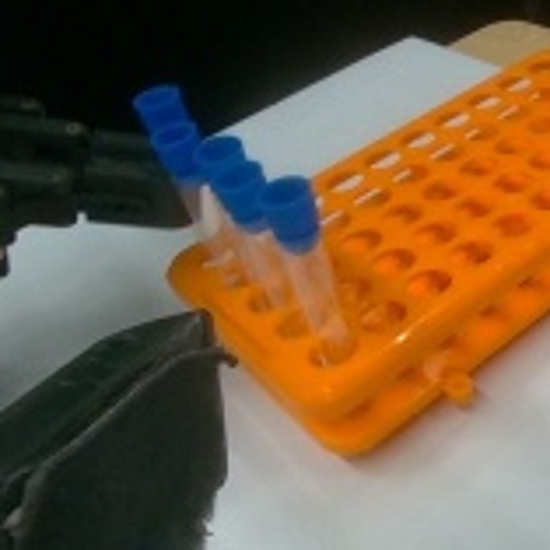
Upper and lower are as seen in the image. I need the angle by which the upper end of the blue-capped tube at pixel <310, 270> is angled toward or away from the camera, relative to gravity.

6 deg toward the camera.

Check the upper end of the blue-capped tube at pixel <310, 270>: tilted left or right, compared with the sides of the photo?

Left.

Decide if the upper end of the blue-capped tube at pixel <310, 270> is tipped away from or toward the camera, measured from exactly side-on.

Toward the camera.

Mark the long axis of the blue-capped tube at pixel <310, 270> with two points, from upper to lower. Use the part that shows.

<280, 177> and <339, 362>

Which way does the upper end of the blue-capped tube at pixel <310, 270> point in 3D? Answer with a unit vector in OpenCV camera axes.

x=-0.25, y=-0.71, z=-0.66

